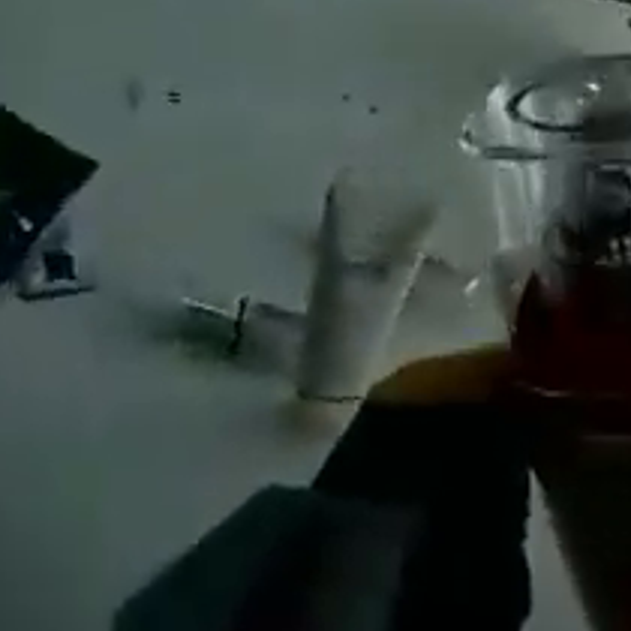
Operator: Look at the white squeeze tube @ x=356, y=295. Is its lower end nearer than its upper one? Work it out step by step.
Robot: Ends: lower x=327, y=407; upper x=390, y=183
Axis, upper to lower (right, down, forward): x=-0.17, y=0.66, z=0.73
Result: no
